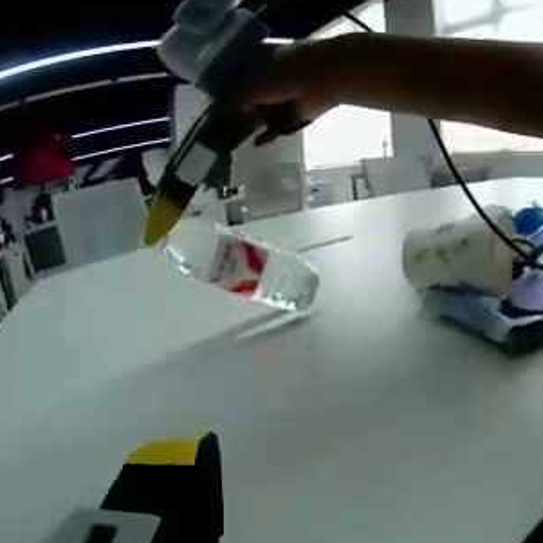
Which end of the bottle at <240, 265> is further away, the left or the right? right
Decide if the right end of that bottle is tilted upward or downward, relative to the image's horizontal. down
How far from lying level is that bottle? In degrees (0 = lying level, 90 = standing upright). 32 degrees
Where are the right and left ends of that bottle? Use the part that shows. <316, 291> and <167, 236>
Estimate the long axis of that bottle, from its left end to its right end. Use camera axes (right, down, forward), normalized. x=0.87, y=0.30, z=0.39
